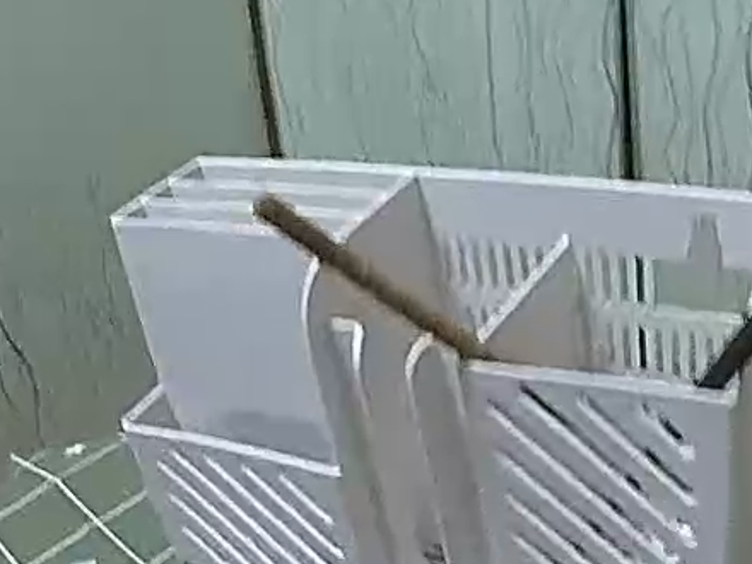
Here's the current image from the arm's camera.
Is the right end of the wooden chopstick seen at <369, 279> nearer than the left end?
no
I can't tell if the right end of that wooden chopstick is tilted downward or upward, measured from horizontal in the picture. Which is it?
down
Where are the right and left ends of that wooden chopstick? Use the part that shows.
<484, 357> and <255, 201>
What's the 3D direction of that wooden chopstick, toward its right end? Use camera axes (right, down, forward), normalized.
[0.74, 0.50, 0.45]
